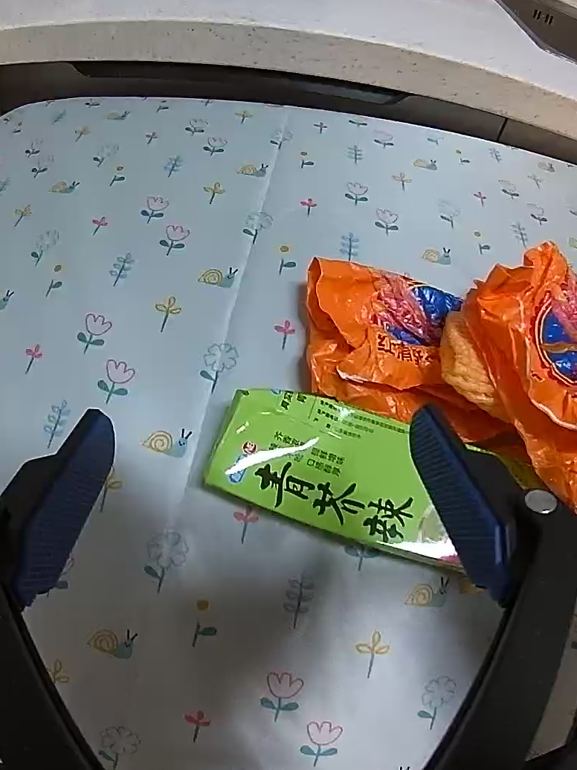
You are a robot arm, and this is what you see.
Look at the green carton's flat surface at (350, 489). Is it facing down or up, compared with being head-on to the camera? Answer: Up
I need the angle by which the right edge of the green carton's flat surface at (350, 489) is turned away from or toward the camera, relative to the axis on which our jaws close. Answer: 2° toward
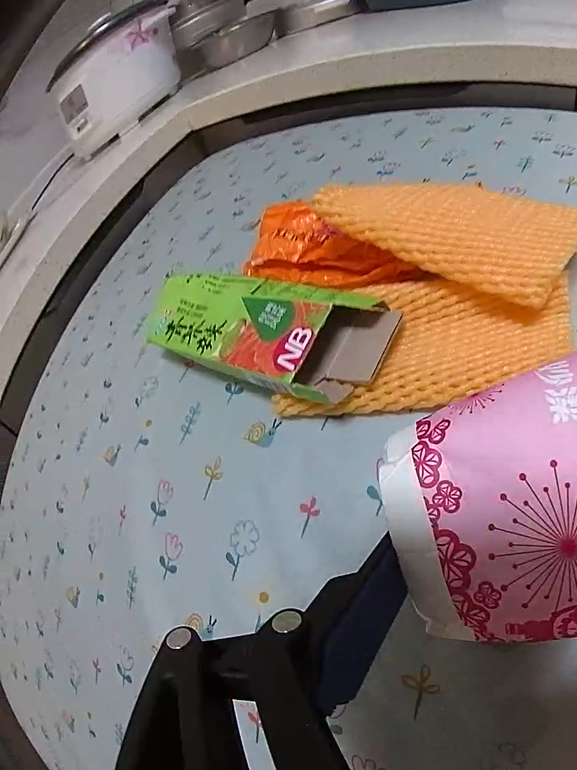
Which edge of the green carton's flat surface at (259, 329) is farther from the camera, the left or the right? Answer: Left
